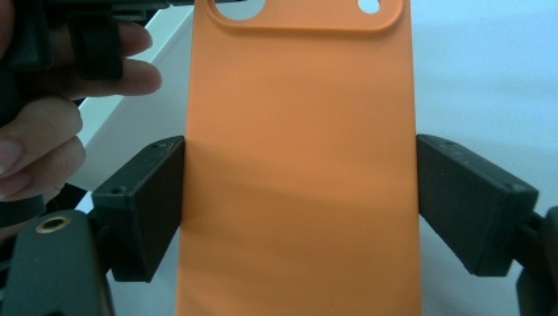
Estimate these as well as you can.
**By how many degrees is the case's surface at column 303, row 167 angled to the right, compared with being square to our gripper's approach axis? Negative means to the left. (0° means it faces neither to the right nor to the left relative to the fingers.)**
-2

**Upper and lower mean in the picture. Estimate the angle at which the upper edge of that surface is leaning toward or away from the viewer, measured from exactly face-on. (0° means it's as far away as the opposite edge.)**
Away by 3 deg

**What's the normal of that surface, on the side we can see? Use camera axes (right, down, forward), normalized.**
[-0.02, -0.08, -1.00]

